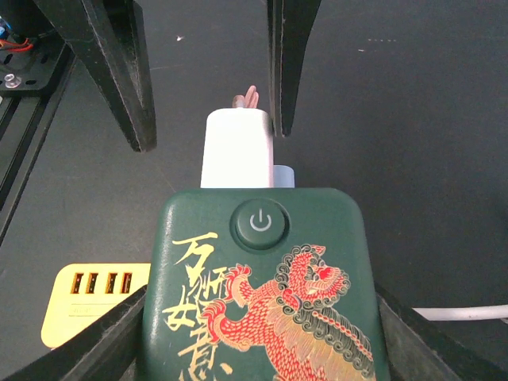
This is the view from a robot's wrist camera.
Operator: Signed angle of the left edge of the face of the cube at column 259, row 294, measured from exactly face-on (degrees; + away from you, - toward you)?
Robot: -1
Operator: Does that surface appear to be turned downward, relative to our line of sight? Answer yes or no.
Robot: No
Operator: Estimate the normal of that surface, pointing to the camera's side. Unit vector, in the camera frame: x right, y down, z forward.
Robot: x=0.00, y=-0.50, z=-0.87
